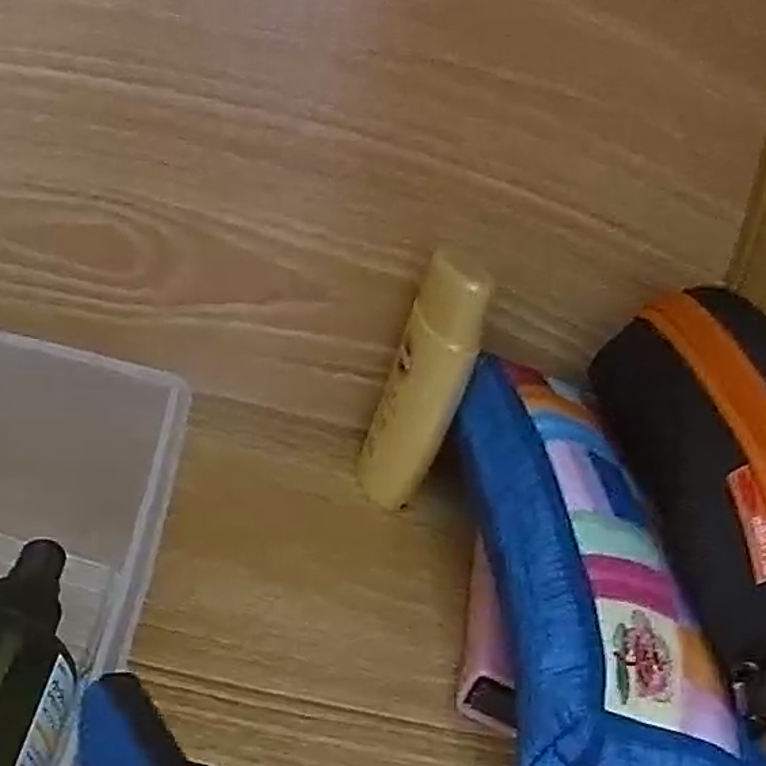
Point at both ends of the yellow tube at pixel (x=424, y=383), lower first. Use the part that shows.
(x=376, y=506) and (x=464, y=258)
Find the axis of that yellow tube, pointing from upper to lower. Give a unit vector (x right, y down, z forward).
[-0.32, 0.84, 0.44]
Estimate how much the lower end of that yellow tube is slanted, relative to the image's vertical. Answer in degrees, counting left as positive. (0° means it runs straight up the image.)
20
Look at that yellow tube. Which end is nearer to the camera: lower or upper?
Upper.
